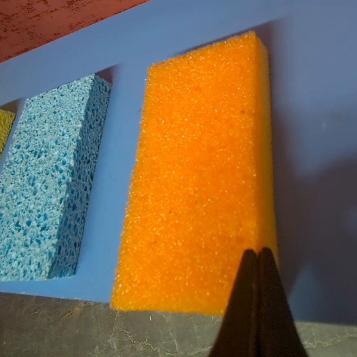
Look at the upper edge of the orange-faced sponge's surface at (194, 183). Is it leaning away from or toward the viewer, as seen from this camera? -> away from the viewer
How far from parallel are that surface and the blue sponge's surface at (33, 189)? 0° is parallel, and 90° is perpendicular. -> 1 deg
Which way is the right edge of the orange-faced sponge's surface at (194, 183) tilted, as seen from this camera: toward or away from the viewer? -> toward the viewer
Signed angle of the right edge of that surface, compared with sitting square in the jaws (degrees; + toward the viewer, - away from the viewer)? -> 24
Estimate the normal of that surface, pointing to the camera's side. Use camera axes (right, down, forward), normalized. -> x=-0.61, y=-0.22, z=-0.76
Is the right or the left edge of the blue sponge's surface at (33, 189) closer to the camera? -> the right edge
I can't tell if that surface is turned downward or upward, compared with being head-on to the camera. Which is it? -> upward
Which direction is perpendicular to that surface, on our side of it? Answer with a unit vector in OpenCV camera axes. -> x=-0.61, y=-0.20, z=-0.77
